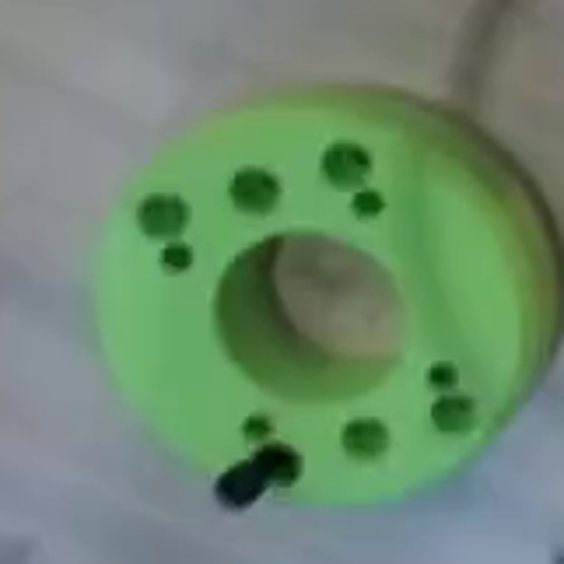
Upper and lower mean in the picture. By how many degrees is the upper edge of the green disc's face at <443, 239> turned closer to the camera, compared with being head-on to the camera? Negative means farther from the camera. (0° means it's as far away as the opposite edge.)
22

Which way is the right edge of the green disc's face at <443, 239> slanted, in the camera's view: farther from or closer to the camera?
closer

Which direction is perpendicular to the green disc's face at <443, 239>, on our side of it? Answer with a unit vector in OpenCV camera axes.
x=-0.42, y=0.37, z=-0.83

